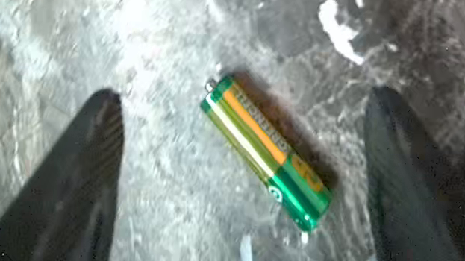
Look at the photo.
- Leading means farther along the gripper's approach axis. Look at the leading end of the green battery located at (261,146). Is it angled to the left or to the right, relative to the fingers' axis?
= left
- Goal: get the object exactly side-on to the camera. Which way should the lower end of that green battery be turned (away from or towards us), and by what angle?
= turn it 7° towards us
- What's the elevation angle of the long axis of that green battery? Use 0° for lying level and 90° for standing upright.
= 0°
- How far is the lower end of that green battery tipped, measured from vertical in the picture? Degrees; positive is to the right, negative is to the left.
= 39
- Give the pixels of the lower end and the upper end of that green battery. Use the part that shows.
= (320,219) and (208,80)
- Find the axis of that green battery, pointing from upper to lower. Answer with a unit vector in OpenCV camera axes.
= (0.70, 0.71, 0.06)
